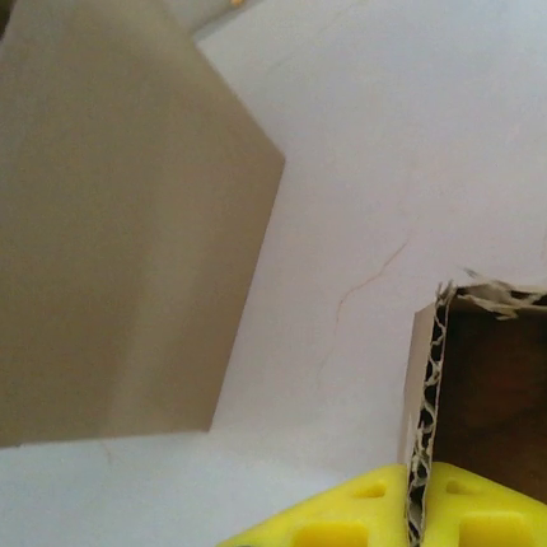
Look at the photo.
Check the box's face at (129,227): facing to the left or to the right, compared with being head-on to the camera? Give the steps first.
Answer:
Normal (right, down, forward): x=0.89, y=0.17, z=-0.42
Result: right
